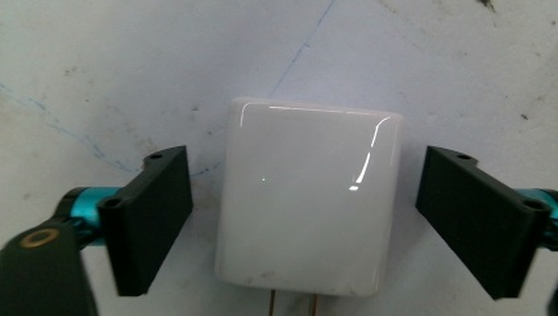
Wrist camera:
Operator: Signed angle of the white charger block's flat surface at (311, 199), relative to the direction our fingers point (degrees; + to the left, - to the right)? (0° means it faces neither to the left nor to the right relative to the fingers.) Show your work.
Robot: Normal (right, down, forward): (-0.04, 0.05, -1.00)
Fingers: (0.00, -0.30, 0.95)
Result: 2
